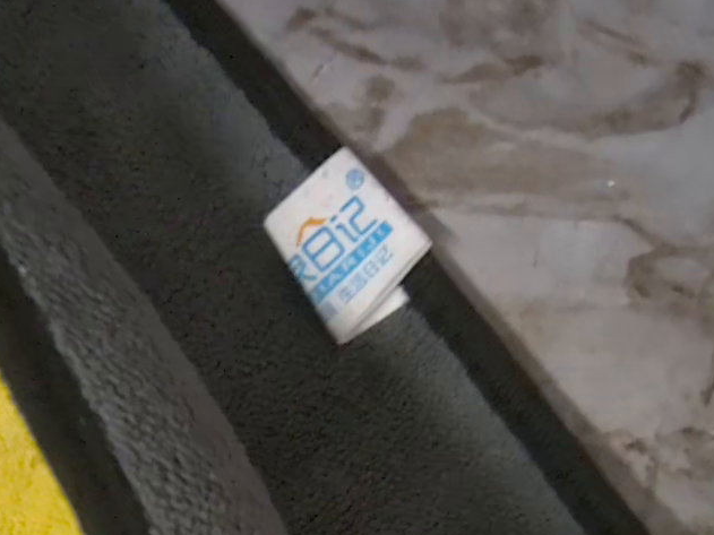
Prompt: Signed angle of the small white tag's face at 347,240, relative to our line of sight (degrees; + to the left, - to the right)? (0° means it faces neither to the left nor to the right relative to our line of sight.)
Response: 9

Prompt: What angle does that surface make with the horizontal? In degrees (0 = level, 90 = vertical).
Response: 5 degrees

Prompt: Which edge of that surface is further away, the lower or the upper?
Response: the upper edge

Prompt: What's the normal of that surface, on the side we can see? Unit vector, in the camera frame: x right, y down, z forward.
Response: (-0.13, -0.29, -0.95)

